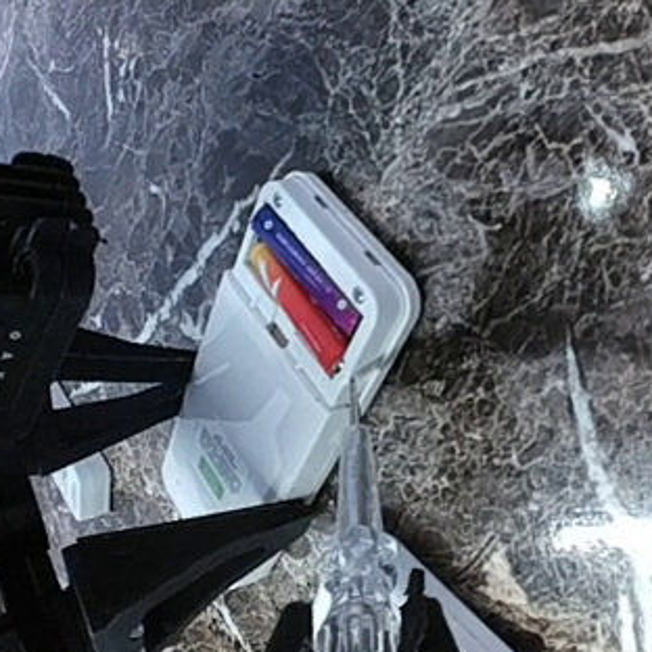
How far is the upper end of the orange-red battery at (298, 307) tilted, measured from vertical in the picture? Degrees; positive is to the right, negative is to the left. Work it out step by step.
Ends: upper (252, 247); lower (344, 366)
Result: -38
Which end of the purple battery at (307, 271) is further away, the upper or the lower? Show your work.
Ends: upper (256, 212); lower (357, 331)
Axis, lower to upper (right, down, forward): [-0.56, -0.67, 0.49]
Result: upper
